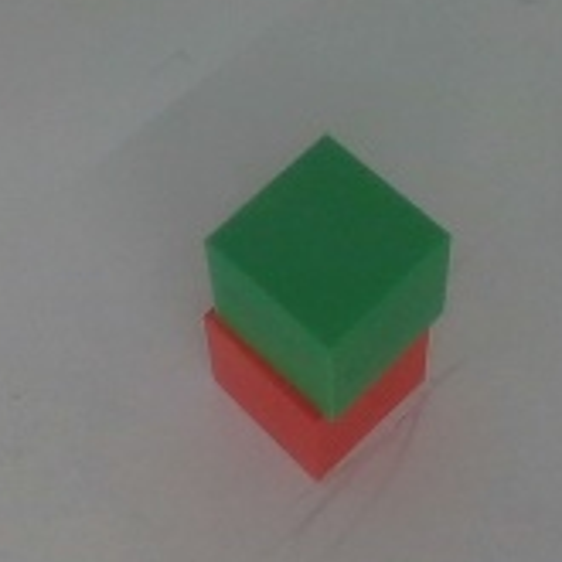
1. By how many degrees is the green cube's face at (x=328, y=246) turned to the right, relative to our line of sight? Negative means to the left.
0
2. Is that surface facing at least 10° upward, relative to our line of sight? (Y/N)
Y
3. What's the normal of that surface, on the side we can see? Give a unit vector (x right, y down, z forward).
x=-0.03, y=-0.38, z=-0.93
